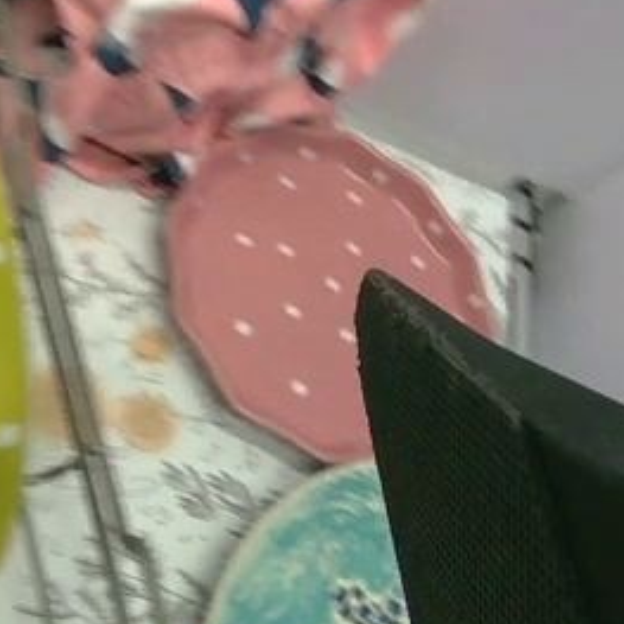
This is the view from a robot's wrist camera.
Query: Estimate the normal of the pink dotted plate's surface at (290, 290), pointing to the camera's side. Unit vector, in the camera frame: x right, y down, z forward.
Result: (0.49, -0.36, -0.79)
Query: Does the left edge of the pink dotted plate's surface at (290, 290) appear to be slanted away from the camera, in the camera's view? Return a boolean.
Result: false
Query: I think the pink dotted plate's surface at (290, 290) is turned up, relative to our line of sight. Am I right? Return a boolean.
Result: true
